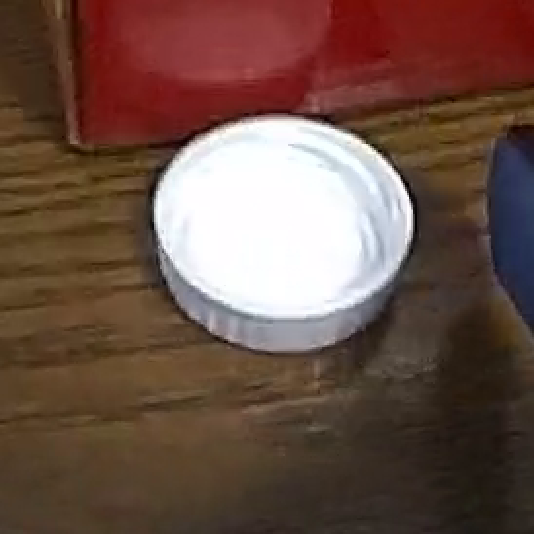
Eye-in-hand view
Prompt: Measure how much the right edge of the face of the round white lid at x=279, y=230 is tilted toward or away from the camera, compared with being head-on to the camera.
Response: Away from the camera by 4°

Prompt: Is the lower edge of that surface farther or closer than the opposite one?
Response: Closer

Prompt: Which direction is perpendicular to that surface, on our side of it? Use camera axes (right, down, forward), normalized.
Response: (0.06, -0.47, -0.88)

